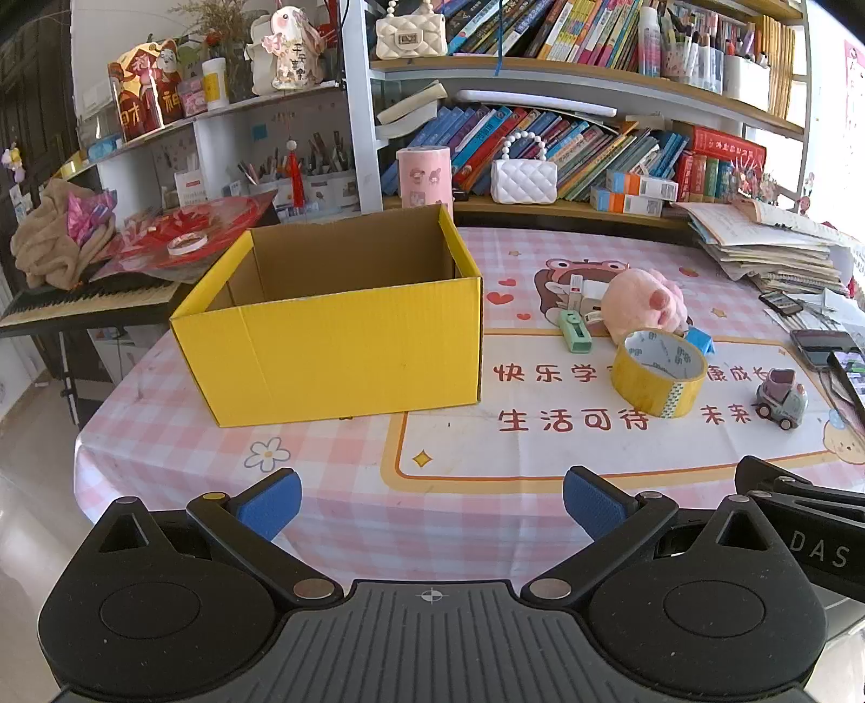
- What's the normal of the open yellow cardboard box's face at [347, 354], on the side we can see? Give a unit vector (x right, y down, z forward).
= x=0.13, y=0.56, z=-0.82
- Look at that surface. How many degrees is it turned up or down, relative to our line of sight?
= Down by 35 degrees
